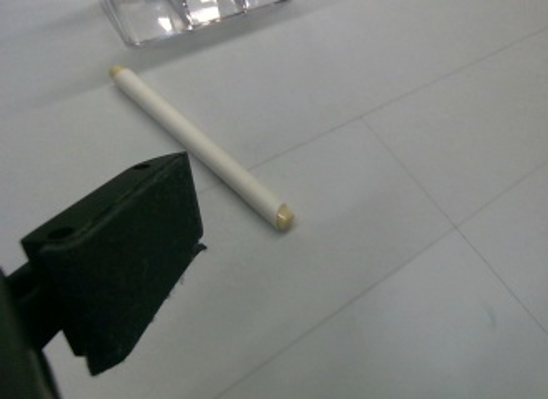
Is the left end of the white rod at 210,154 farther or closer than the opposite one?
farther

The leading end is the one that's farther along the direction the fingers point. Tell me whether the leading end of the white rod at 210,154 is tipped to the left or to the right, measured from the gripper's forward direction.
to the left

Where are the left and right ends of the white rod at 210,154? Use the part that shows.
112,67 and 290,224

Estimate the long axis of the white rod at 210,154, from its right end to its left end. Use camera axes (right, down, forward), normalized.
x=-0.69, y=-0.61, z=0.39

